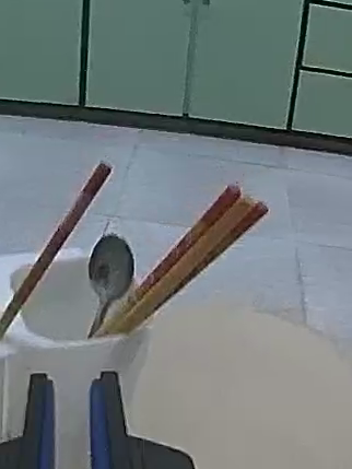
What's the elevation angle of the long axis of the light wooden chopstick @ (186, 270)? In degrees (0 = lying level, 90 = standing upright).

58 degrees

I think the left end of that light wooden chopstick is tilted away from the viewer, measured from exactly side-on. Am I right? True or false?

True

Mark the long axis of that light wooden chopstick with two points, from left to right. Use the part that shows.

(110, 340) and (260, 199)

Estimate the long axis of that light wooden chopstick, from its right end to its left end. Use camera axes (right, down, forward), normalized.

(-0.58, 0.59, 0.57)

